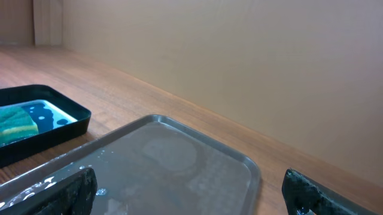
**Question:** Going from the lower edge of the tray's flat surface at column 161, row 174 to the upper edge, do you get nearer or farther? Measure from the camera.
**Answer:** farther

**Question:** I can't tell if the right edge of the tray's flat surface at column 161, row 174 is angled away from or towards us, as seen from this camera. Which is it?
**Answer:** away

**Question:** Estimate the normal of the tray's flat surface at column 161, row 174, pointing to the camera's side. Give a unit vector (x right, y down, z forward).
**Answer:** (0.26, -0.88, -0.40)

